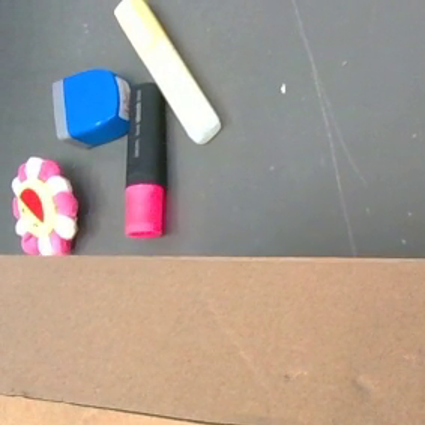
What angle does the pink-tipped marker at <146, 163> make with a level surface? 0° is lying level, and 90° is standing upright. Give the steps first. Ends: lower <143, 239>; upper <149, 82>
Axis, upper to lower (right, down, forward): [-0.07, 0.95, -0.30]
Up: [-0.64, -0.22, -0.73]
Result: 3 deg
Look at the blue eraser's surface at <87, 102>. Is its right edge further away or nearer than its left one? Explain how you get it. Normal (right, down, forward): [-0.59, -0.23, -0.77]
Result: Nearer
